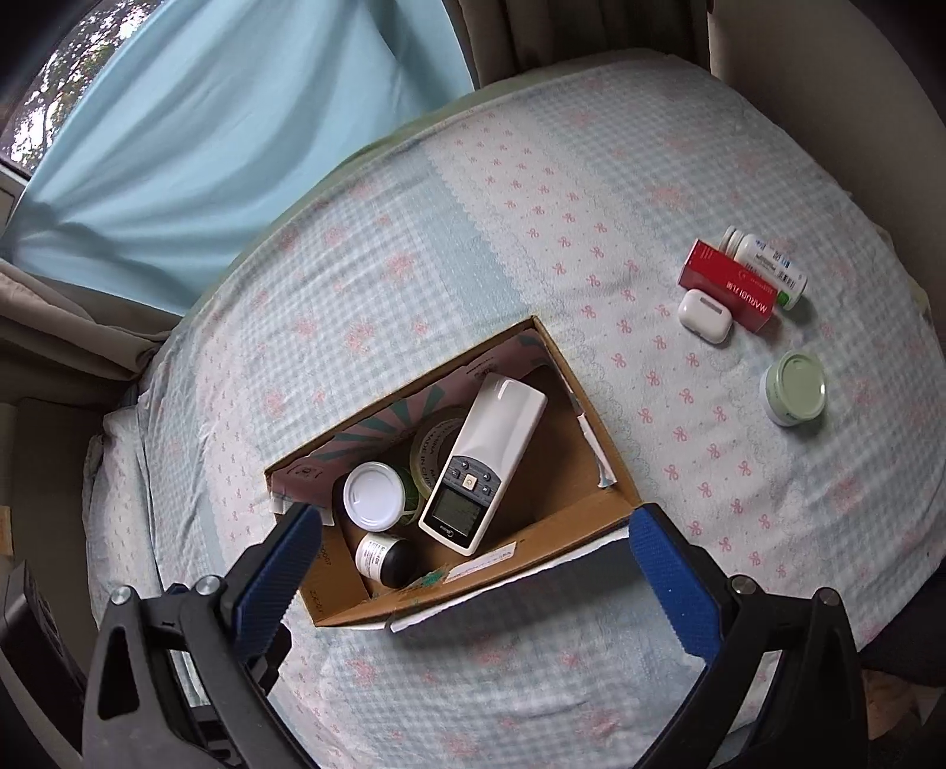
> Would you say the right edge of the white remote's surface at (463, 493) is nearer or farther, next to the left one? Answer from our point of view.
nearer
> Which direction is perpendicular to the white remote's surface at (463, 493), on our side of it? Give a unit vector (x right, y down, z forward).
x=-0.38, y=-0.18, z=-0.91
